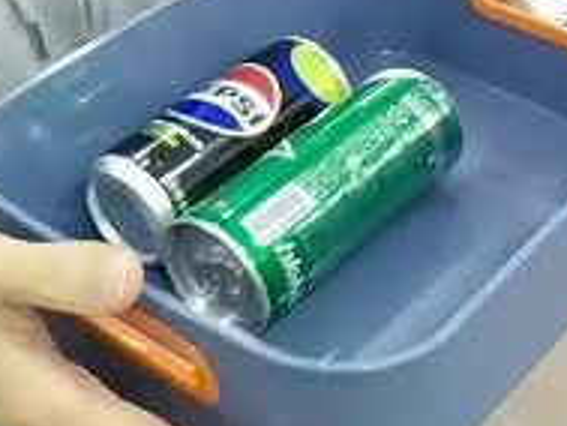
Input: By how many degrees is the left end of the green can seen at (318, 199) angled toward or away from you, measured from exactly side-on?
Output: Toward by 36 degrees.
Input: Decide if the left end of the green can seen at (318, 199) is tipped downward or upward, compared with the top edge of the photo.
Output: Down.
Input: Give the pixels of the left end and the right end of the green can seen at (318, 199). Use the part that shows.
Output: (189, 306) and (449, 95)
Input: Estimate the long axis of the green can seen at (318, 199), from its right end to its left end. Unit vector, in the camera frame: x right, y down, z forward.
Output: [-0.65, 0.53, -0.54]
